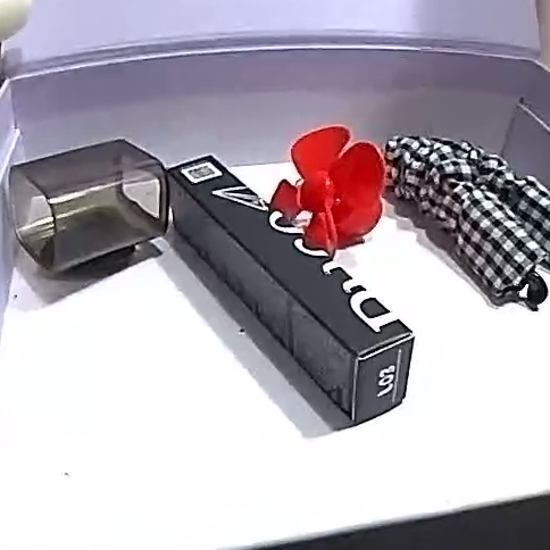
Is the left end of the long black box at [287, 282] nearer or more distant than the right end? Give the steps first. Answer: Ends: left [172, 167]; right [403, 398]
Axis, right to left (right, down, forward): x=-0.53, y=-0.53, z=0.66
Result: more distant
